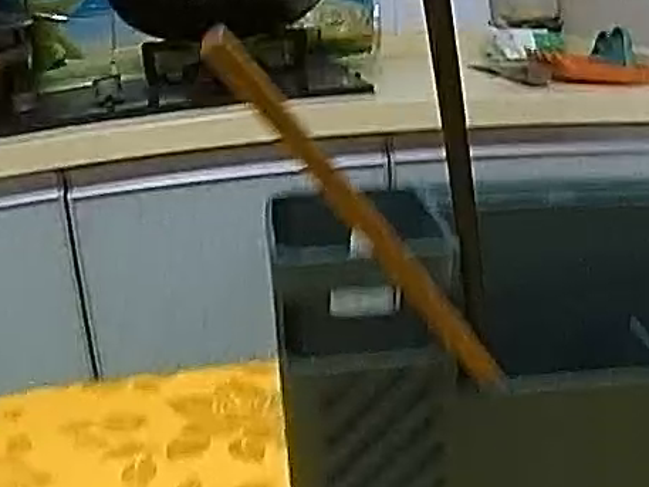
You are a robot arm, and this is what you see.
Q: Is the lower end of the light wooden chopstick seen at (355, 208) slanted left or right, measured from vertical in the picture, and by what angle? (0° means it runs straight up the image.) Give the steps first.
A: Ends: lower (498, 389); upper (207, 32)
Result: right by 39°
